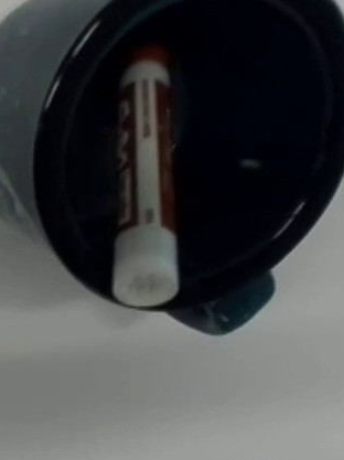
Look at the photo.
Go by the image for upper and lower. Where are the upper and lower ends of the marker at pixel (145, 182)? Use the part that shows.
(144, 47) and (146, 307)

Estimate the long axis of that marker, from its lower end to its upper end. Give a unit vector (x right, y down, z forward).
(-0.05, -0.77, 0.64)

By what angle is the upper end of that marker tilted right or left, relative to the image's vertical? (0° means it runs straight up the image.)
0 deg

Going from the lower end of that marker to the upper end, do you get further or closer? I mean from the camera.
further

